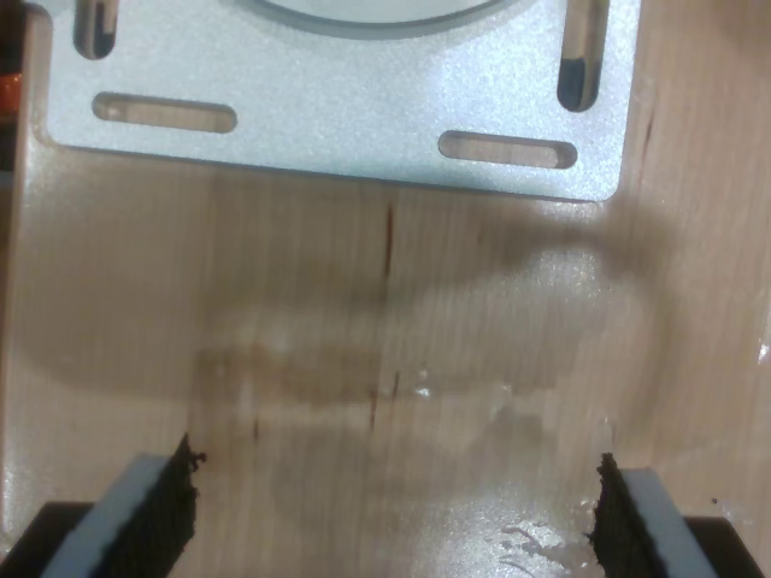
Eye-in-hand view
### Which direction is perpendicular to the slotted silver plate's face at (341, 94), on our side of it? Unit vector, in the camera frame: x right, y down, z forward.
[0.02, 0.14, -0.99]

